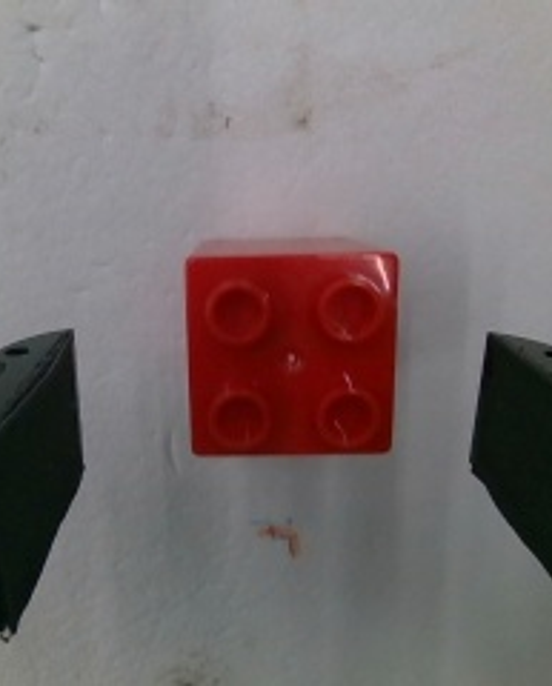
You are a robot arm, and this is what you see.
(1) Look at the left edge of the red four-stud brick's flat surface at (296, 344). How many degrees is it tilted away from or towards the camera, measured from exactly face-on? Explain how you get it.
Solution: Normal (right, down, forward): [0.07, 0.15, -0.99]
Result: 6 deg towards
